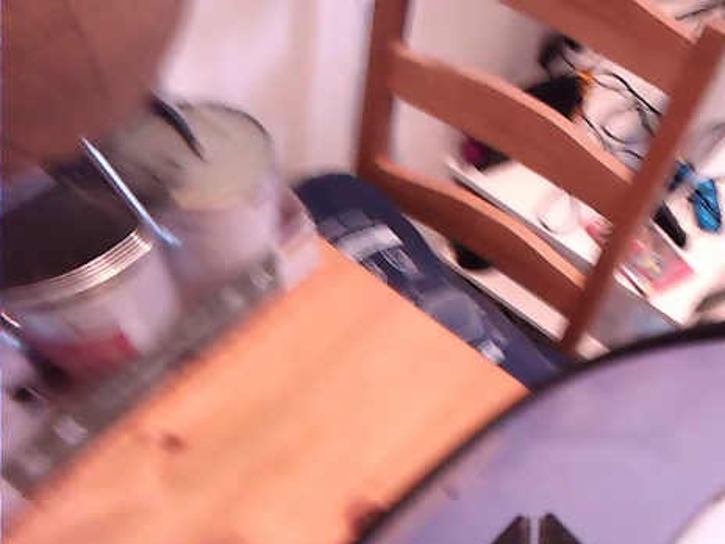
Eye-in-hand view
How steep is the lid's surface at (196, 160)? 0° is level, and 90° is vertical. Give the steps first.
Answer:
Normal (right, down, forward): x=0.02, y=-0.63, z=-0.78
Up: x=0.01, y=-0.63, z=-0.78
Result: 1°.
